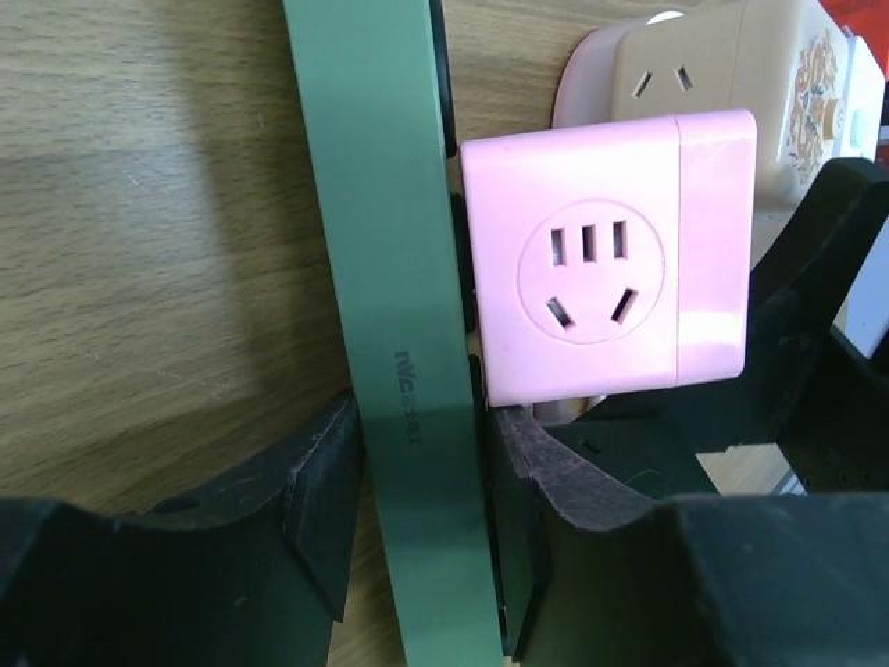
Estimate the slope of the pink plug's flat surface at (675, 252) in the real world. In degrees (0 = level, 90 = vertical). 42 degrees
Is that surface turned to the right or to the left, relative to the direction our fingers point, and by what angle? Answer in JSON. {"direction": "right", "degrees": 1}
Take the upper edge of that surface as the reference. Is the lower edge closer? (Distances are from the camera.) no
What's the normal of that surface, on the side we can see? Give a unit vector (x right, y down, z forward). (0.01, 0.32, -0.95)
